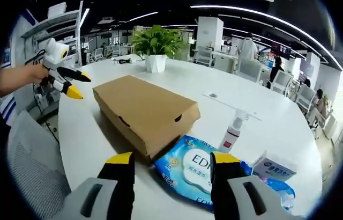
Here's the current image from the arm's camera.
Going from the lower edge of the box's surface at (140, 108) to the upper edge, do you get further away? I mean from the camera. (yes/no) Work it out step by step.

Normal (right, down, forward): x=0.03, y=-0.81, z=-0.59
Result: yes

